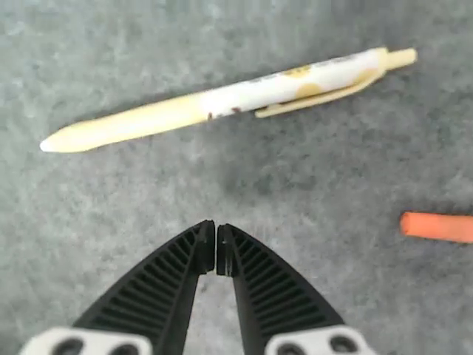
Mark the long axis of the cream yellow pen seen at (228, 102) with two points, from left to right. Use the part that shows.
(39, 145) and (417, 59)

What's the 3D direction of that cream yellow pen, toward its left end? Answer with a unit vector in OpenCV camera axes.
x=-0.97, y=0.19, z=0.15

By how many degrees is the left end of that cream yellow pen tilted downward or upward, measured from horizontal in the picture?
Down by 13°.

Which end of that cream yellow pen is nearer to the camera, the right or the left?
Right.

